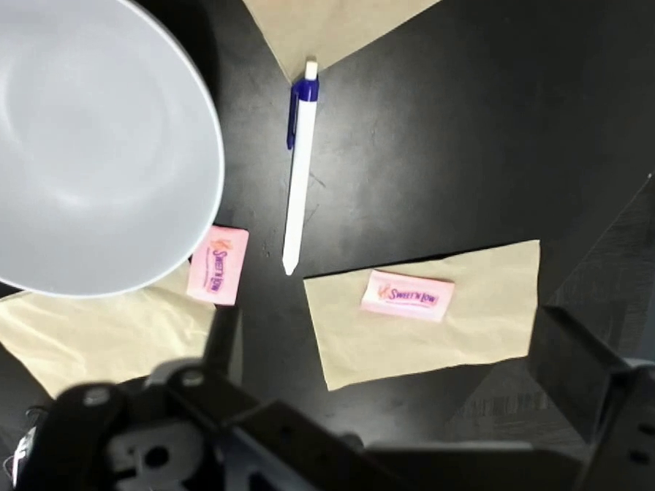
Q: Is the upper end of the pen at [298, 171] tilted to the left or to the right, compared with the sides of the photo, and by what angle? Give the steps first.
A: Ends: upper [308, 59]; lower [290, 275]
Result: right by 5°
